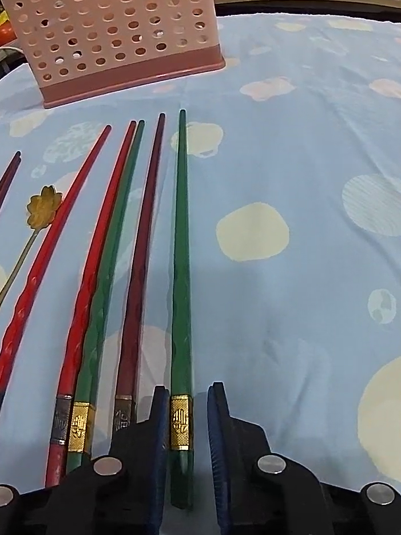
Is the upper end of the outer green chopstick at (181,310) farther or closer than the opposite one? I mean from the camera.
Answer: farther
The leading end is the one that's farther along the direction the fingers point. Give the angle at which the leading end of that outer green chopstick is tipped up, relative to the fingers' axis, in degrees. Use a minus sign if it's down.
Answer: 44
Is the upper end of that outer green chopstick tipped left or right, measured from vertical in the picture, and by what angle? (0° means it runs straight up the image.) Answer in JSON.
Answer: {"direction": "none", "degrees": 0}
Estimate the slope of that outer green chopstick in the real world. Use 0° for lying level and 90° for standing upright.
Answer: 0 degrees
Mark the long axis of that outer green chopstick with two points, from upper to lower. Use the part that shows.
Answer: (182,110) and (182,510)
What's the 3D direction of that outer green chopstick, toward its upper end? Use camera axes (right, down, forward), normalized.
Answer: (-0.03, -0.79, 0.61)
